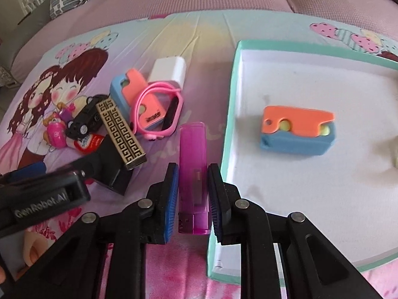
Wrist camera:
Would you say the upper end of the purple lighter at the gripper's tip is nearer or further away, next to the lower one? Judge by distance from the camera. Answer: Further away.
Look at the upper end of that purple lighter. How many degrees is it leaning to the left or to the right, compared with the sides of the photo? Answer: 1° to the left.
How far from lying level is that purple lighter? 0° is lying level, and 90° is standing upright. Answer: 2°.
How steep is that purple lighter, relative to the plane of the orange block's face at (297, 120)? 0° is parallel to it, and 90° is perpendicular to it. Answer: 0°.
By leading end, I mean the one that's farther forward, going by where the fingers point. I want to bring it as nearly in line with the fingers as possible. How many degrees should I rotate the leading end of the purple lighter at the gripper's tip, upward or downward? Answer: Turn it 45° downward.
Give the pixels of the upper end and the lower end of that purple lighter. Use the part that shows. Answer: (192, 122) and (194, 234)
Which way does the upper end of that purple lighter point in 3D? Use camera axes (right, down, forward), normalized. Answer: [-0.03, -0.93, 0.37]
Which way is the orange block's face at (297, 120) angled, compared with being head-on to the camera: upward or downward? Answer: Upward.
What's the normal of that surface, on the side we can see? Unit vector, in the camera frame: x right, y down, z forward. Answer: [-0.22, -0.35, -0.91]
